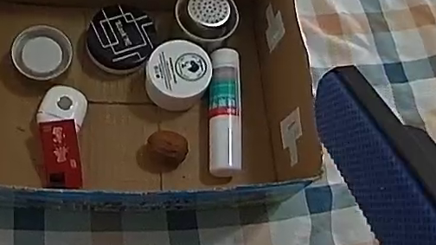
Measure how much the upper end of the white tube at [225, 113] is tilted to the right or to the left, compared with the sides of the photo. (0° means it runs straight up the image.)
0 degrees

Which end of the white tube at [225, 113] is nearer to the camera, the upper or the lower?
lower

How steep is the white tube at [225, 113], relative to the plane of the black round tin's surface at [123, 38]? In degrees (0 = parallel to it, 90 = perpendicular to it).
2 degrees

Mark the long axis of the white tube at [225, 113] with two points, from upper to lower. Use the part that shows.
[225, 47] and [224, 178]

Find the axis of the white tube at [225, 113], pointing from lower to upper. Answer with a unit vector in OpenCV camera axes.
x=0.00, y=-0.94, z=0.33

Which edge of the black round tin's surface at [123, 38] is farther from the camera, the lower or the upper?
upper

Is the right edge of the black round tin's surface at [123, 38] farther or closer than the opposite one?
farther

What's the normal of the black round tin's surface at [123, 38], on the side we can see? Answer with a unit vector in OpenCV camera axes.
x=0.29, y=-0.35, z=-0.89

